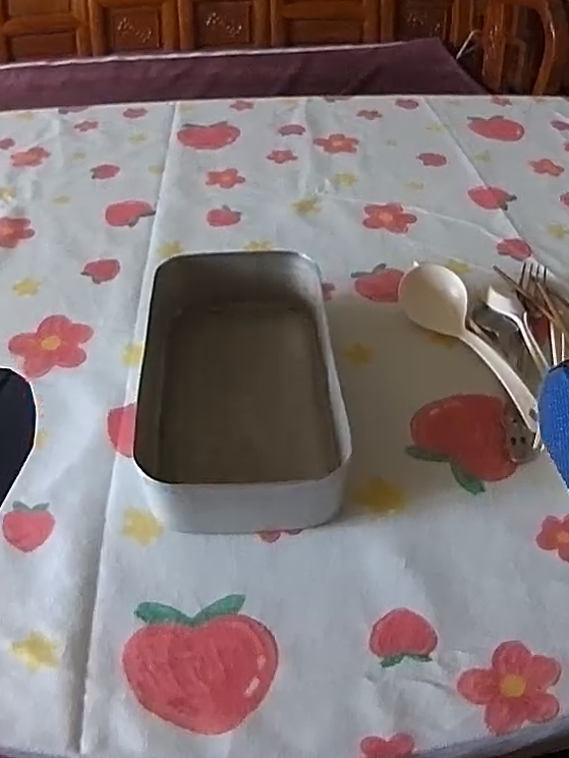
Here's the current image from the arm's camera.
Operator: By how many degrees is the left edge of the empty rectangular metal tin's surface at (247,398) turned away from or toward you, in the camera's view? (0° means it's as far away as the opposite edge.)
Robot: 3° away from me
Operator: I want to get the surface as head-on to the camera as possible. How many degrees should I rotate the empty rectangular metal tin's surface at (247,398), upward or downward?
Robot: turn it 40° downward
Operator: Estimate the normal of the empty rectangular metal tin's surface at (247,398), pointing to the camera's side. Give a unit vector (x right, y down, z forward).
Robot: x=0.00, y=-0.67, z=-0.74
